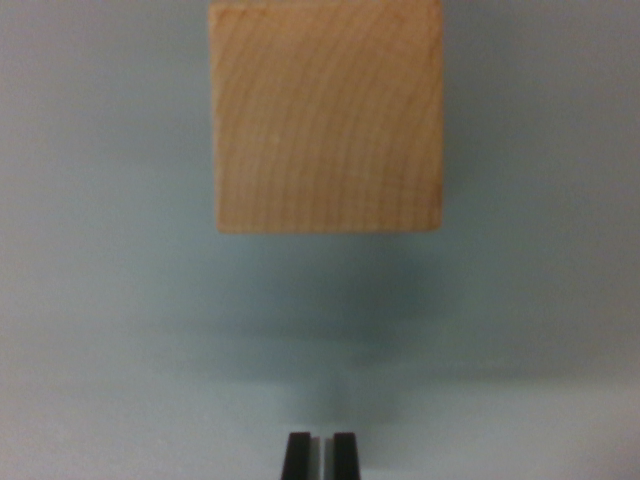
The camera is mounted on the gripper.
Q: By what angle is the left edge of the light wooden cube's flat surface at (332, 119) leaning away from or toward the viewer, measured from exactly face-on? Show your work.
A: Normal (right, down, forward): (0.00, 0.07, -1.00)
Result: Toward by 1°
